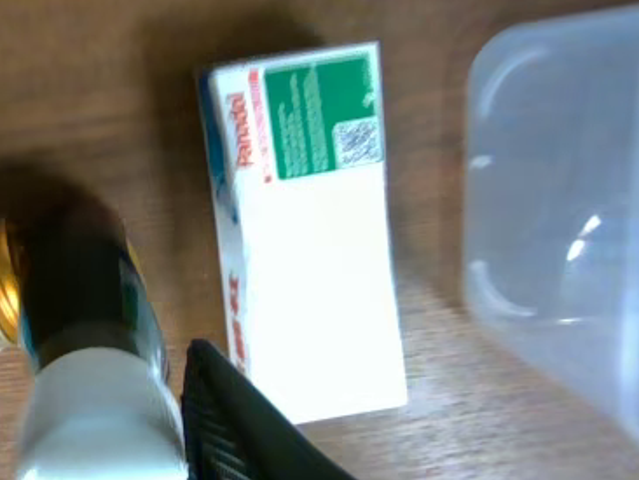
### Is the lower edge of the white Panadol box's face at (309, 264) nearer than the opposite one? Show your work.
Normal (right, down, forward): [0.39, 0.30, -0.87]
Result: no

